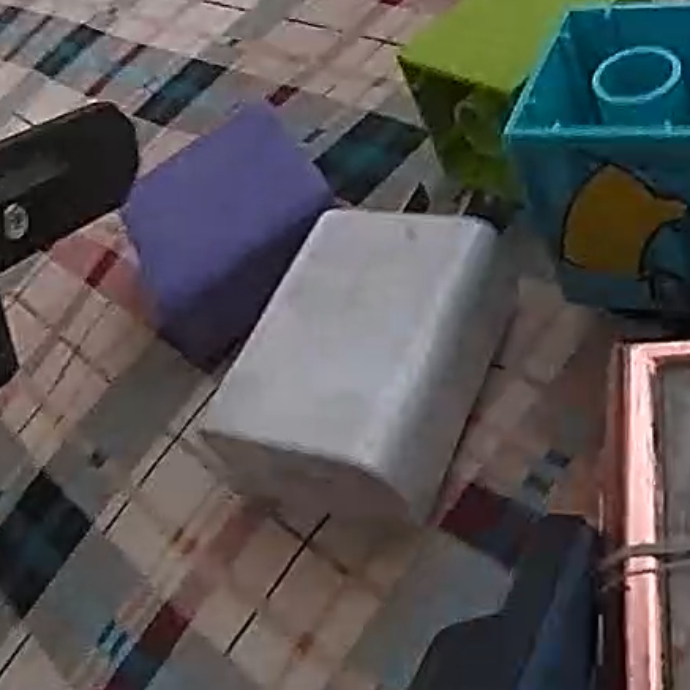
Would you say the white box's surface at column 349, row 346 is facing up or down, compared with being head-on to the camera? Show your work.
Normal (right, down, forward): (-0.40, -0.60, -0.69)
Result: up
